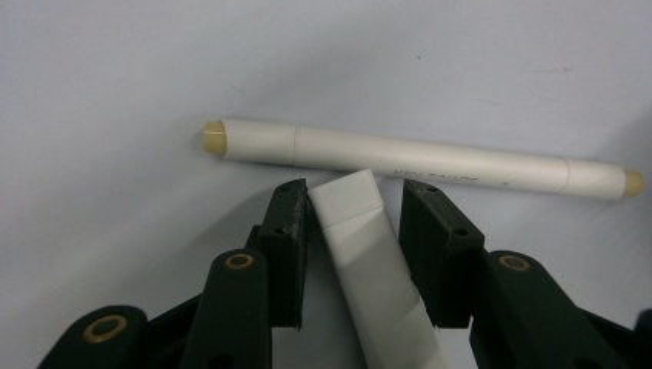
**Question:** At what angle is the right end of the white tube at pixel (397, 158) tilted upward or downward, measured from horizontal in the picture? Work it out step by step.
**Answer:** Ends: right (643, 186); left (204, 136)
Result: 6° down

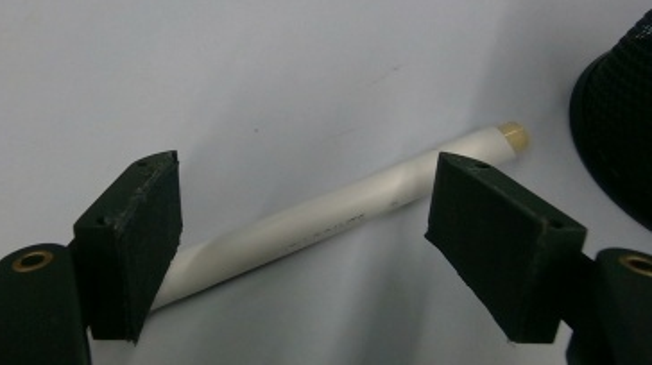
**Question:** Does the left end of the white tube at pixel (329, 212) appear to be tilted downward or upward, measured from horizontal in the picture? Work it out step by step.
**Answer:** Ends: left (148, 293); right (521, 126)
Result: down

